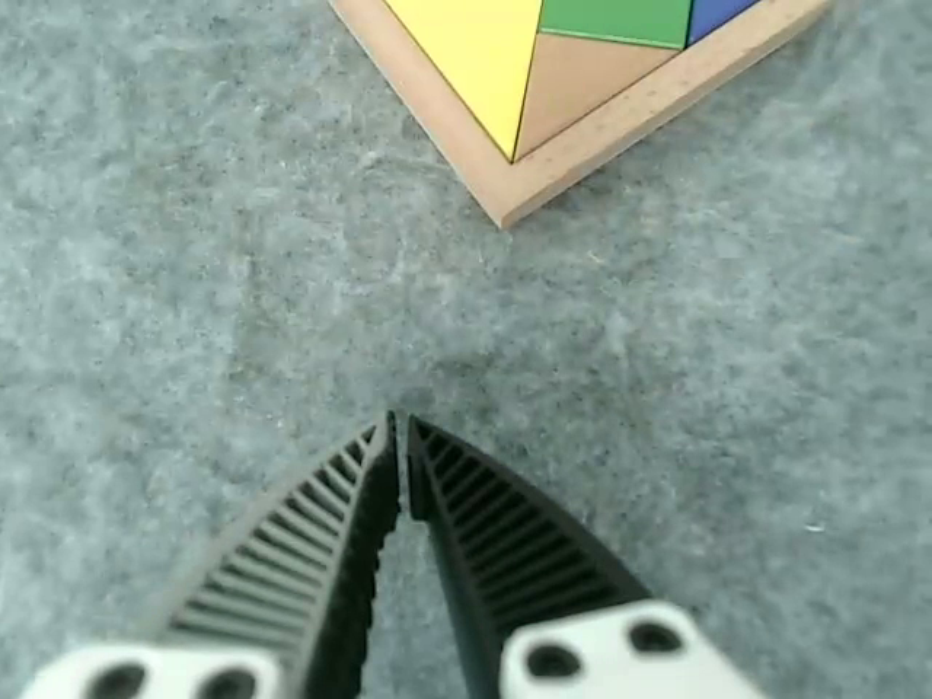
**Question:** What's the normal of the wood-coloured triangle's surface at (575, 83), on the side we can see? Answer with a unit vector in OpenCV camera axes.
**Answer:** x=-0.08, y=-0.22, z=-0.97

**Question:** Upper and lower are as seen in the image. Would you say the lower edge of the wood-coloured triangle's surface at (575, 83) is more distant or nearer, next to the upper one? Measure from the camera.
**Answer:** Nearer.

